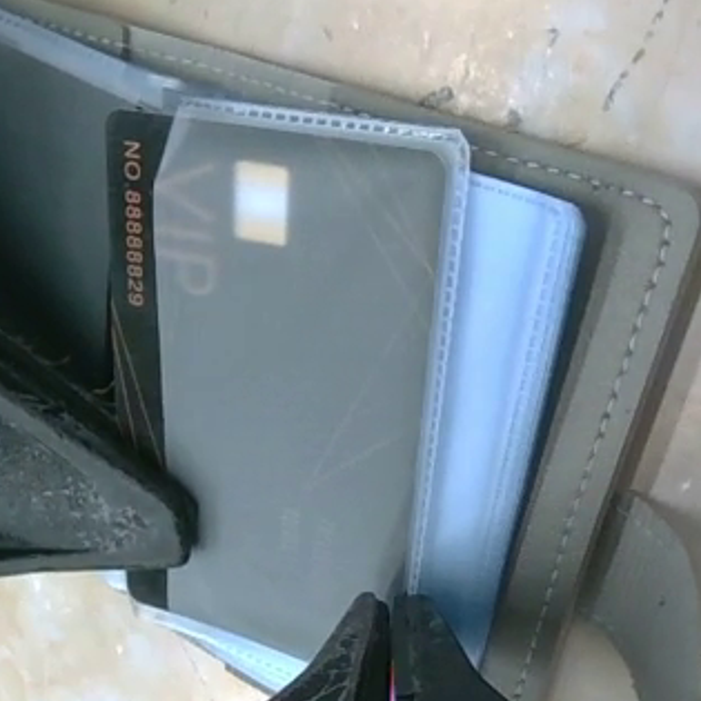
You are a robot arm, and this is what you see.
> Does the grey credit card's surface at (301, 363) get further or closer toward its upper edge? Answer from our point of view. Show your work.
Normal (right, down, forward): x=-0.47, y=0.16, z=-0.87
Result: closer
